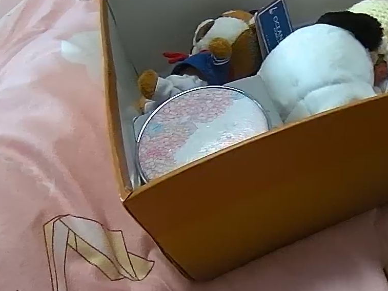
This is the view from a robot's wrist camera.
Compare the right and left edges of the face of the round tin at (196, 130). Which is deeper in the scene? The left edge.
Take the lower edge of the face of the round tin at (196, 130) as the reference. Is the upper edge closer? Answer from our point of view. Nope.
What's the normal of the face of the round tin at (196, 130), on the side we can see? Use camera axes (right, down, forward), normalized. (-0.20, -0.56, -0.80)
